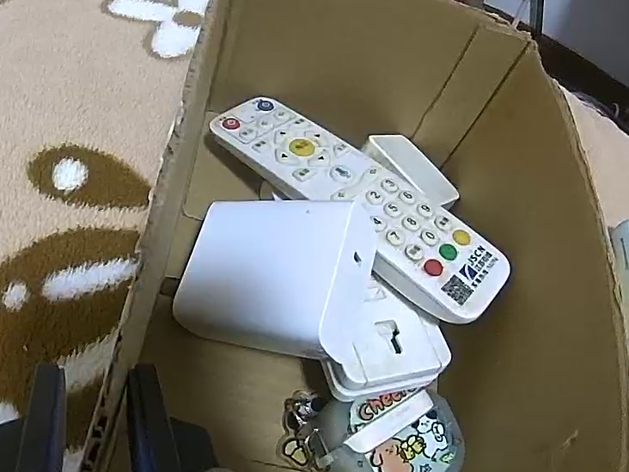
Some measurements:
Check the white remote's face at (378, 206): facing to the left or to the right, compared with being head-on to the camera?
right
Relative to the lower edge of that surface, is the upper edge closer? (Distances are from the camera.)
no
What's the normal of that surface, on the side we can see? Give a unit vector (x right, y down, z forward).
(0.13, -0.64, -0.76)
